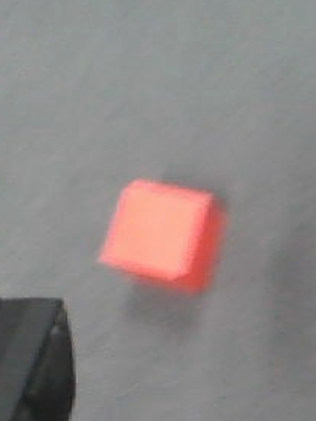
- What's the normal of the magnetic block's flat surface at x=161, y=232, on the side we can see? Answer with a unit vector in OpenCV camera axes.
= x=-0.30, y=-0.34, z=-0.89
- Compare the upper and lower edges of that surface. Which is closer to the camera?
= the lower edge
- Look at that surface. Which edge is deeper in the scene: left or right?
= the left edge
